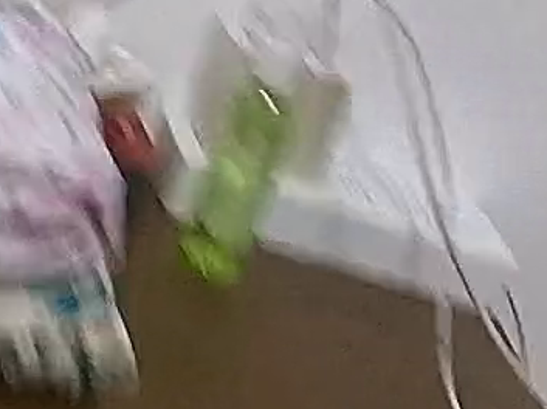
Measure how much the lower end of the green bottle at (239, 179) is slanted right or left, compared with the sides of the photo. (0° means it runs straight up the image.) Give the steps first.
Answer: Ends: lower (200, 276); upper (273, 80)
Result: 20° left
